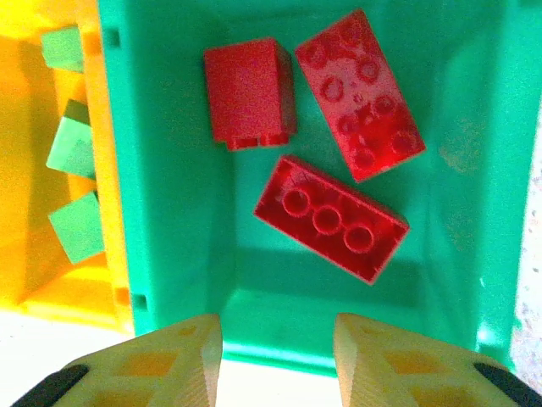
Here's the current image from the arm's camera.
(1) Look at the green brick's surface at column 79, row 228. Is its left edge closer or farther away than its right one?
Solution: farther away
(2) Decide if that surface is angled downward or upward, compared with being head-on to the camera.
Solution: down
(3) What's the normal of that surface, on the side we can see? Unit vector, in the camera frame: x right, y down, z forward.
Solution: (-0.27, 0.21, -0.94)
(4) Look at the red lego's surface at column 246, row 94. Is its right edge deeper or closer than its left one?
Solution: closer
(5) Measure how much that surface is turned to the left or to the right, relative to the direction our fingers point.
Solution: left by 16 degrees
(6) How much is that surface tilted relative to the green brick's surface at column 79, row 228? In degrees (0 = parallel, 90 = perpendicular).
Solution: 2 degrees
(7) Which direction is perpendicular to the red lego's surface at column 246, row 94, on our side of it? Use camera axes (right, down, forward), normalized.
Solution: (-0.28, 0.18, -0.94)
